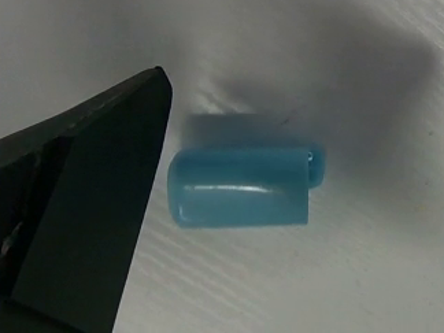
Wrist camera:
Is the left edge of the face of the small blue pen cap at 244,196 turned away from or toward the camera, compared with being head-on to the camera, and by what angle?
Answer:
7° away
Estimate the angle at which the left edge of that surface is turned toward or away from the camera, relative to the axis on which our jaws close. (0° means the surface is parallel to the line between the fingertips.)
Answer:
3° toward
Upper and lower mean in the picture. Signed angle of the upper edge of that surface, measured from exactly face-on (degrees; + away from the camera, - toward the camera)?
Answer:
-22
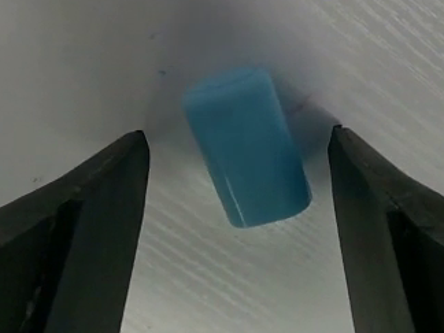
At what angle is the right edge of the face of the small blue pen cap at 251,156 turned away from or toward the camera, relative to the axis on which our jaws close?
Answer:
4° toward
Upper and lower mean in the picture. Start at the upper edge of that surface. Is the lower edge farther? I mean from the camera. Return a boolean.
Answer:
True
